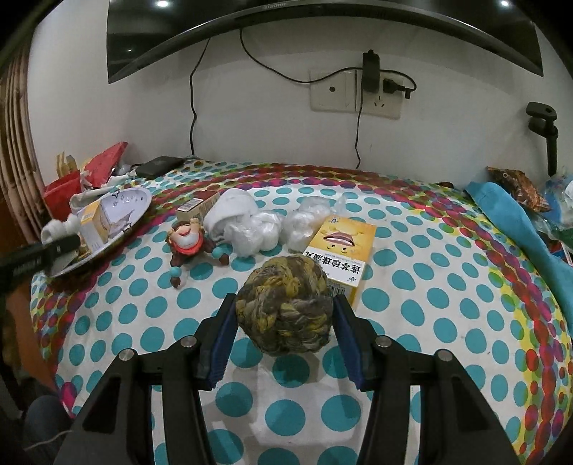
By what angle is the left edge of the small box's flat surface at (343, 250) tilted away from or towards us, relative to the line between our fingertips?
away by 2°

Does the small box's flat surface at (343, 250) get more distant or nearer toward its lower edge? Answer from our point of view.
nearer

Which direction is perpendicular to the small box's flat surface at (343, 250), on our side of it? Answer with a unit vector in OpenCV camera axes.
[-0.04, -0.81, -0.58]

